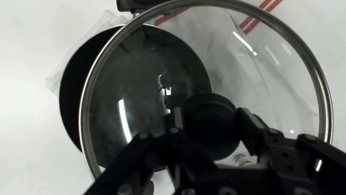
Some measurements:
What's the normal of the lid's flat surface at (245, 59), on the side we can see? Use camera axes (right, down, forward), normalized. [0.05, 0.15, -0.99]
